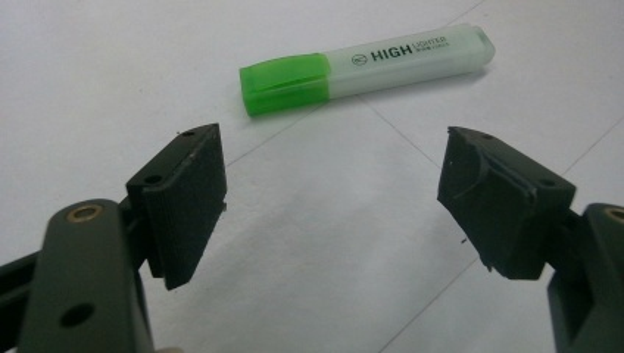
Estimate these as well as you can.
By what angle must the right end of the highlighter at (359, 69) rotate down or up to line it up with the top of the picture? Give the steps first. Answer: Ends: right (493, 42); left (242, 93)
Result: turn it 12 degrees down
